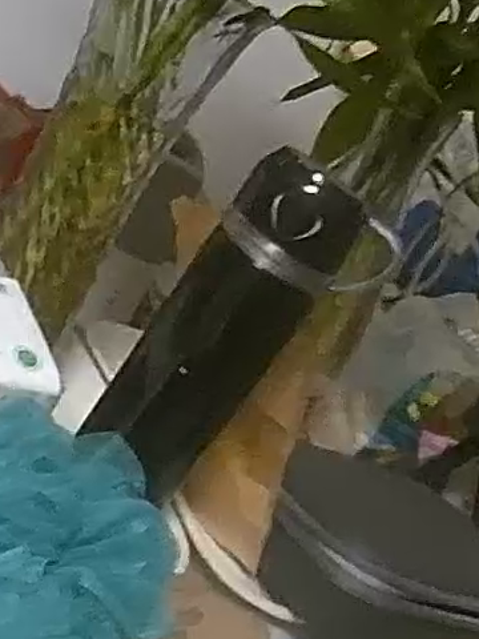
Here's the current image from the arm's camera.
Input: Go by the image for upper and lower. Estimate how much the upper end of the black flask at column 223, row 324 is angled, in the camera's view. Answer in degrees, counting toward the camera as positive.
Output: 17
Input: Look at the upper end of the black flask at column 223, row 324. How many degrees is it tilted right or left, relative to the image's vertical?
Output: 32° right.
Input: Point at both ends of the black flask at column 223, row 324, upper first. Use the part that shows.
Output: column 318, row 166 and column 124, row 481
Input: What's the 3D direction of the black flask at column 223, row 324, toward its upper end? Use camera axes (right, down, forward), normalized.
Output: x=0.52, y=-0.81, z=-0.27
